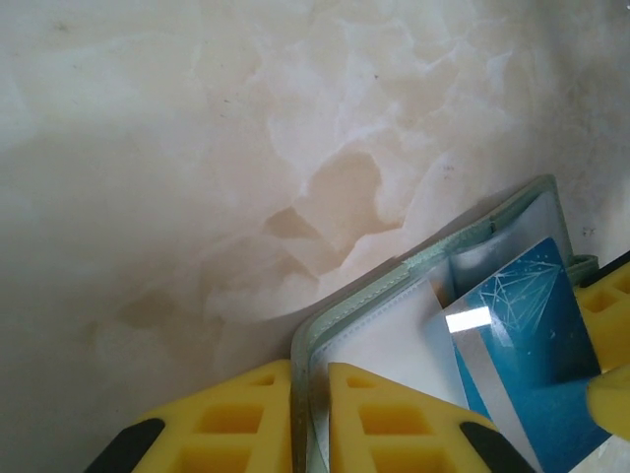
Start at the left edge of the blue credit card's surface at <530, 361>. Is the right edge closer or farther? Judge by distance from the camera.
farther

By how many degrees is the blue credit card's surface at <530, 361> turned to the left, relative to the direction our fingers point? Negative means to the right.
-19

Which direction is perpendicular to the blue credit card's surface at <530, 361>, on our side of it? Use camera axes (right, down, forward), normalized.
(0.32, 0.05, -0.95)

